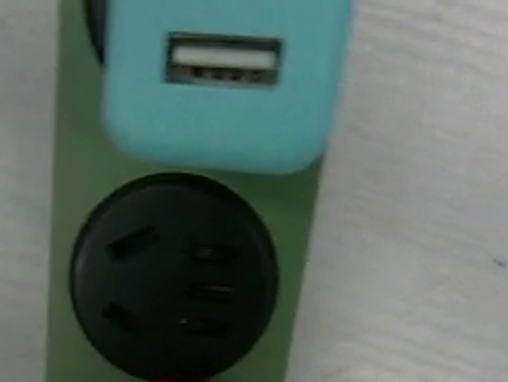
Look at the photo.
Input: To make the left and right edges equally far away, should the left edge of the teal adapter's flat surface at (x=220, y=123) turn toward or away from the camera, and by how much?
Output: turn it 2 degrees away from the camera
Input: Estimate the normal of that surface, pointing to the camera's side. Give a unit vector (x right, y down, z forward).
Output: (0.07, 0.17, -0.98)
